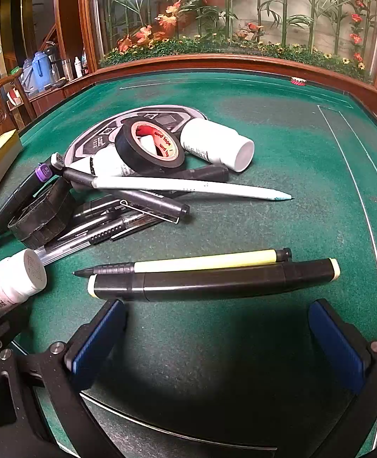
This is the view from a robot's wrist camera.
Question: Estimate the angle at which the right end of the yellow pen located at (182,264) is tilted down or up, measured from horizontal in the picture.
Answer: up by 4°

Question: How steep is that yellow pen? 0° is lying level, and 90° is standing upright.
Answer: 0°

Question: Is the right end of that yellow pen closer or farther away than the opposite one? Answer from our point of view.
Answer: closer

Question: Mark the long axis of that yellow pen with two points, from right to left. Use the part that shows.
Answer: (291,254) and (73,270)

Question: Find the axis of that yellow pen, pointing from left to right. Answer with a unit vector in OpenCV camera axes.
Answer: (0.99, -0.08, -0.09)

